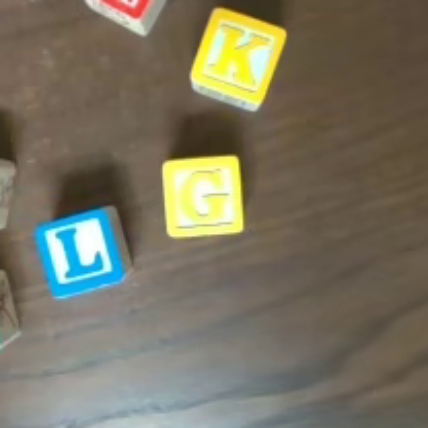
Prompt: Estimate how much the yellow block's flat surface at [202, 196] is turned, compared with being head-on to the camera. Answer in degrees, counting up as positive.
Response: -2

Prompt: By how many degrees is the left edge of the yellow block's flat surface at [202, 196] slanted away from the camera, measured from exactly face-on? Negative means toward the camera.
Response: 2

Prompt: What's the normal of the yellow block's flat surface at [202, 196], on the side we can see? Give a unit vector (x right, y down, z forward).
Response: x=-0.01, y=0.07, z=-1.00

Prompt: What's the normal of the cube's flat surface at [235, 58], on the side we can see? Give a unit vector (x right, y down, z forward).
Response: x=-0.02, y=0.04, z=-1.00

